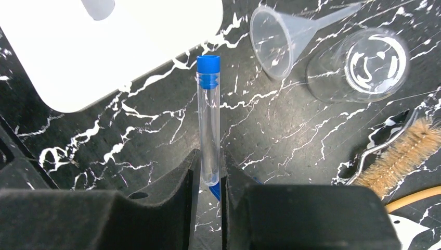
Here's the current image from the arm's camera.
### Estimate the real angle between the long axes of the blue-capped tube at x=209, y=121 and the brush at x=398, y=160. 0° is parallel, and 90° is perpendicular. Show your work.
Ends: upper x=207, y=55; lower x=211, y=186
Axis, lower to upper (right, down, forward): [-0.01, -0.88, -0.47]
Other ends: right x=437, y=124; left x=365, y=192
Other axis, left to right: [0.54, -0.79, -0.30]
Result: 34°

